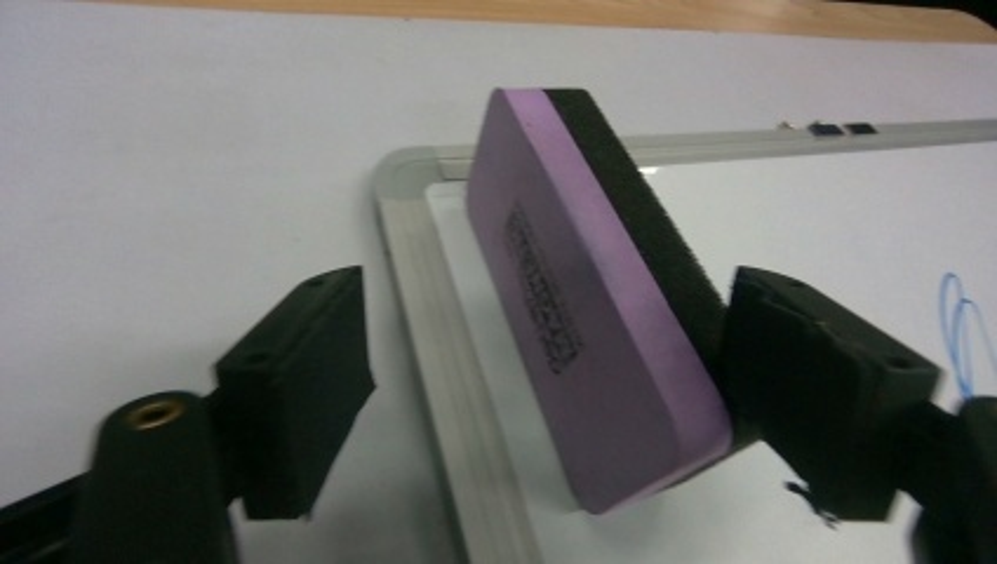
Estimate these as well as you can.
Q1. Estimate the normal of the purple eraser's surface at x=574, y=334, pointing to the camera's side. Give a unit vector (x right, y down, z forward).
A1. x=-0.91, y=0.13, z=-0.39

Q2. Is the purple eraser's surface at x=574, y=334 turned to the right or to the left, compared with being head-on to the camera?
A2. Left.

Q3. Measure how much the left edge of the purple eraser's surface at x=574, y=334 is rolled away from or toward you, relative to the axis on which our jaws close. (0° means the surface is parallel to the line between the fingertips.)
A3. 66° away.

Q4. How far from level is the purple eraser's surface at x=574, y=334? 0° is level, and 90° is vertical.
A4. 86°.

